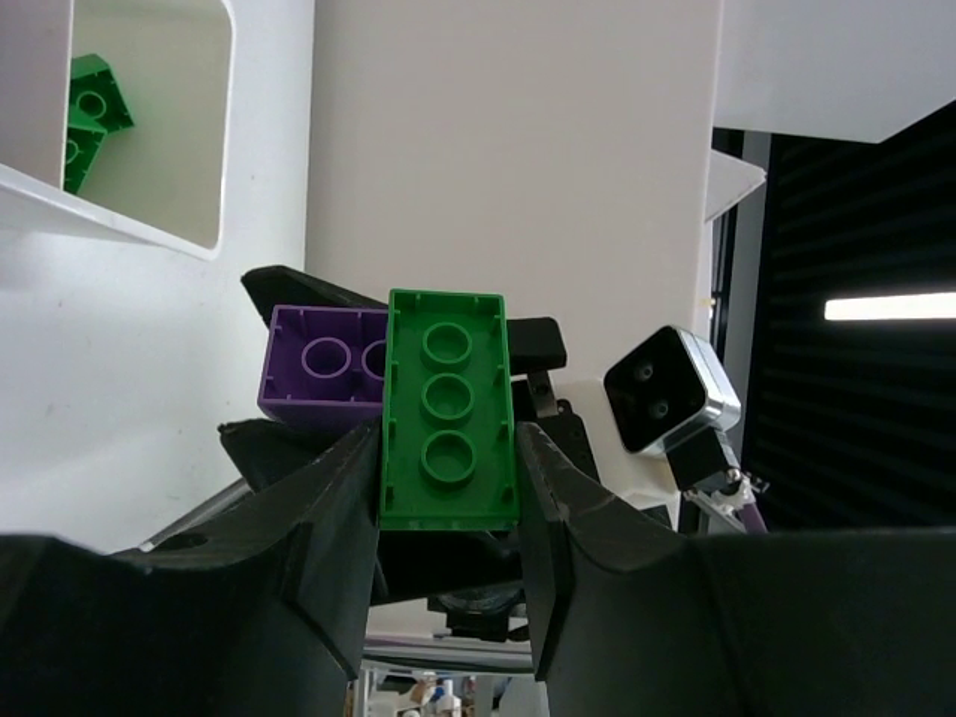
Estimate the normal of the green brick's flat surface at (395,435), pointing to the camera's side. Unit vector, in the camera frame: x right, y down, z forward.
x=0.12, y=-0.54, z=-0.83
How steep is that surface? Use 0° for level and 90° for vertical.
85 degrees
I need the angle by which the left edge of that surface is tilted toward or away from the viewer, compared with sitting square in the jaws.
8 degrees toward the viewer
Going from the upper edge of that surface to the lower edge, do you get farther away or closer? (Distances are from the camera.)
Closer
